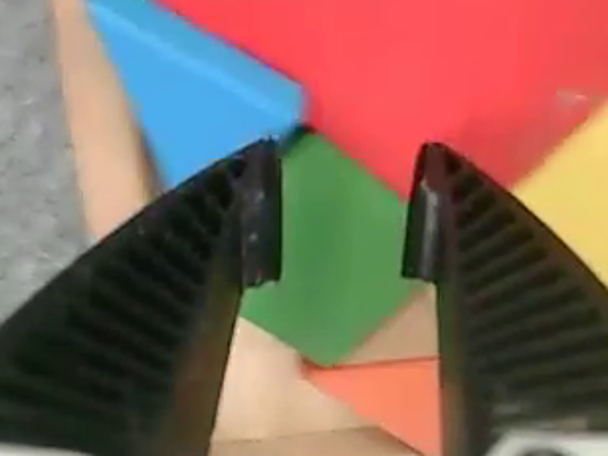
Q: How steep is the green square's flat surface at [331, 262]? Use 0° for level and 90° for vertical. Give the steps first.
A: Normal (right, down, forward): (0.11, 0.61, -0.78)
Up: (0.12, 0.57, -0.81)
Result: 3 degrees
